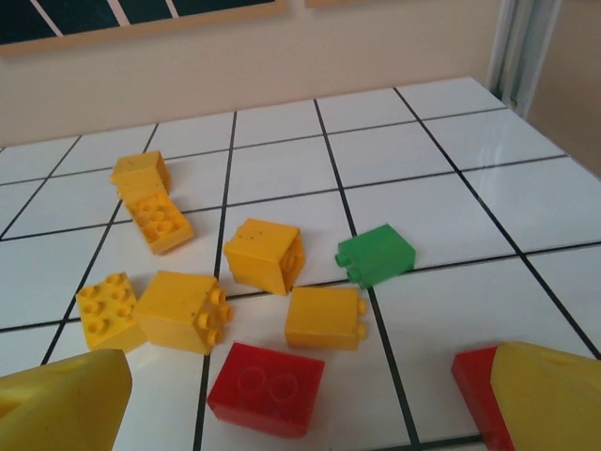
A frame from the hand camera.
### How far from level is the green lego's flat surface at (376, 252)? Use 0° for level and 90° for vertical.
1°

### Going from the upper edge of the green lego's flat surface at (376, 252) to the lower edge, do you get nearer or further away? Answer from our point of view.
nearer

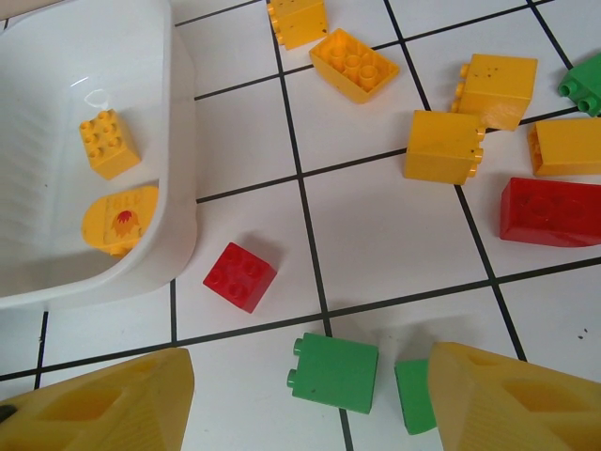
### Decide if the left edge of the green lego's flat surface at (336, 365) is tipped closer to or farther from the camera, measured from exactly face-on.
farther from the camera

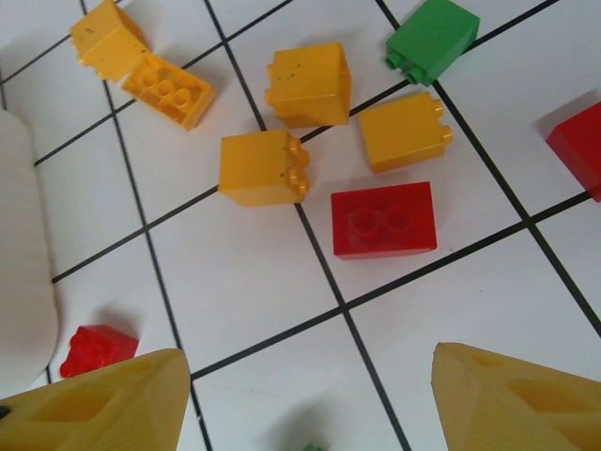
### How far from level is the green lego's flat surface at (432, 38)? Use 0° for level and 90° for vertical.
1°

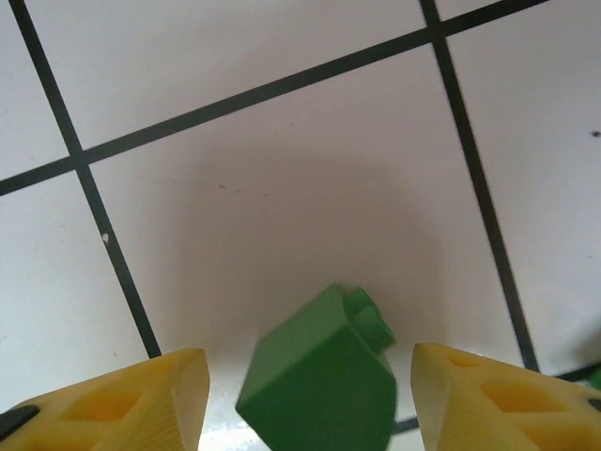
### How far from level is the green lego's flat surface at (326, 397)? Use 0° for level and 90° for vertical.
5°

